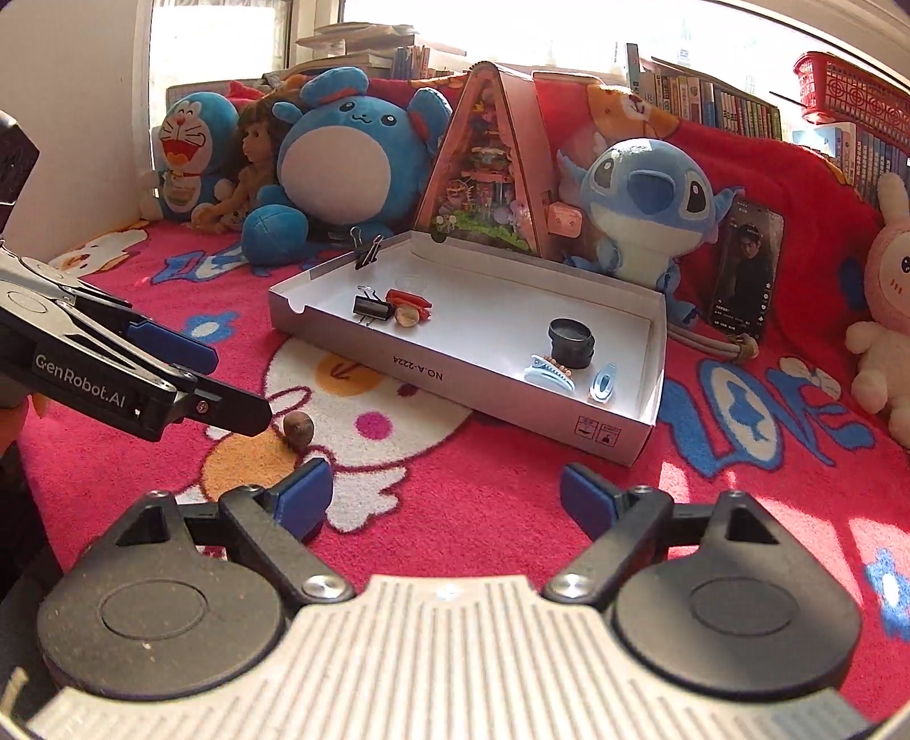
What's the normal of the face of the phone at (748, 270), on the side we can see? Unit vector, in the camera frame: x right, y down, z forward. (-0.36, 0.14, -0.92)
